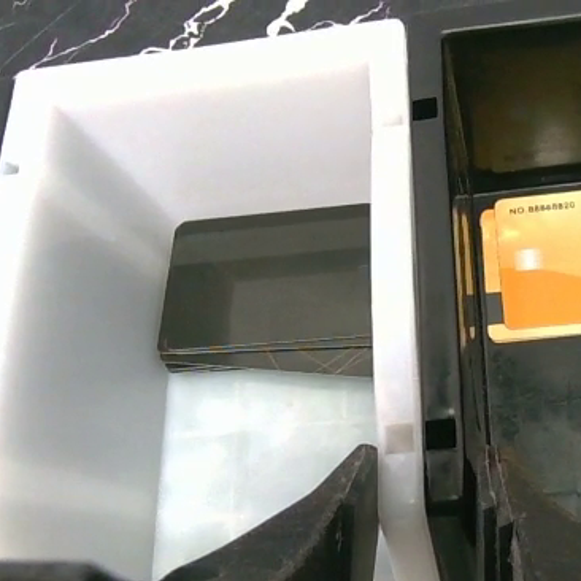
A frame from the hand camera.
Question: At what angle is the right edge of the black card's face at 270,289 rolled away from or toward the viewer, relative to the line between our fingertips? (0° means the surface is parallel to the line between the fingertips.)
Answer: toward by 10 degrees

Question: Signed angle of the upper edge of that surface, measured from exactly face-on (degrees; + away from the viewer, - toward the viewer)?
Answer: 27

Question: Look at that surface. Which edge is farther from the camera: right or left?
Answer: left

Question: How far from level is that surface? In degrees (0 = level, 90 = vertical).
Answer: 3 degrees

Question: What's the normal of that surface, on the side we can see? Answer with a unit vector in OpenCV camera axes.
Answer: (-0.39, -0.42, -0.82)

